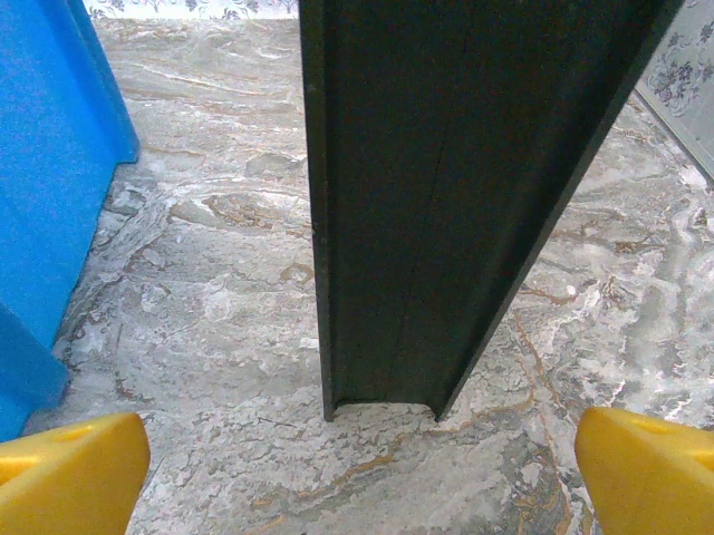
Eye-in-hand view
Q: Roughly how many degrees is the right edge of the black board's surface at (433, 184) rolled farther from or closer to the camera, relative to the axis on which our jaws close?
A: 2° closer
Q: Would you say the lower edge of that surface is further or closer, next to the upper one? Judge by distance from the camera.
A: Further
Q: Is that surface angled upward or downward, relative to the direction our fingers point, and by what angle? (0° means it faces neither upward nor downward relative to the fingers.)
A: 25° down
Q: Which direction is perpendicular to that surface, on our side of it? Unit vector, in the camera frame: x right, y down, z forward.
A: x=-0.02, y=0.77, z=-0.64
